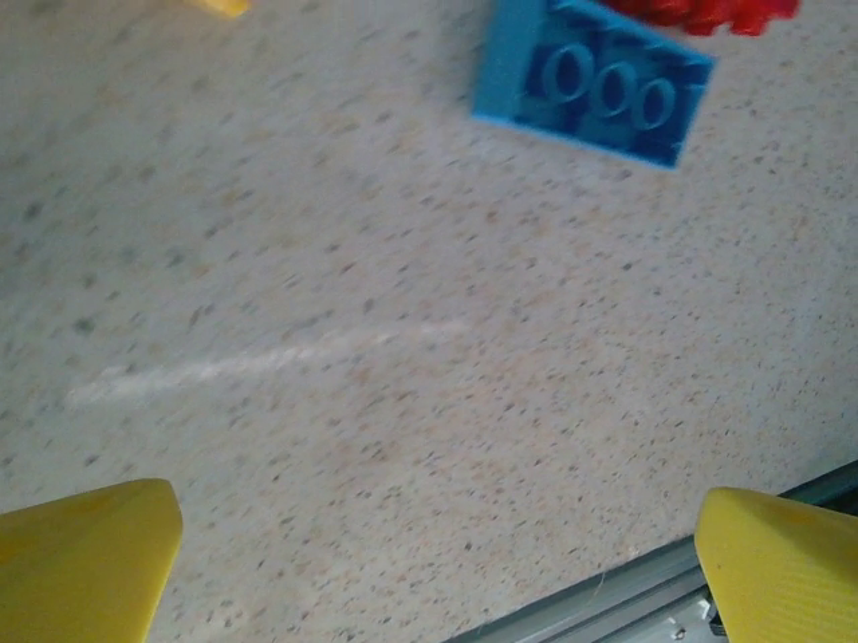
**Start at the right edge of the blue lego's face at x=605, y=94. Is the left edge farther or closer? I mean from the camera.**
closer

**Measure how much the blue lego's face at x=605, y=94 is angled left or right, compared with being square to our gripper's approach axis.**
26 degrees right

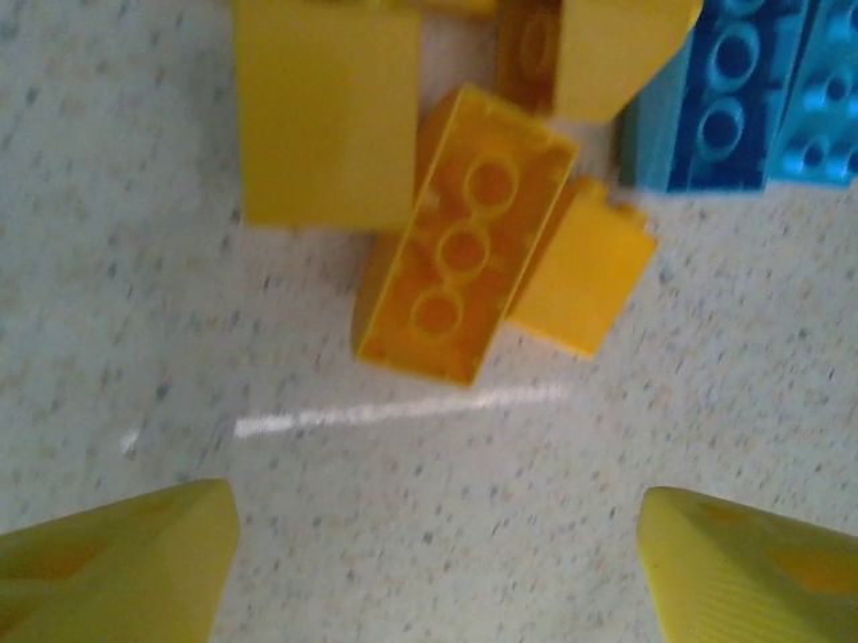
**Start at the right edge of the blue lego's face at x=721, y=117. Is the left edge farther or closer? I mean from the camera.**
closer

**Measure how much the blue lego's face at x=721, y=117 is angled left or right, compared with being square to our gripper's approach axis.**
17 degrees right

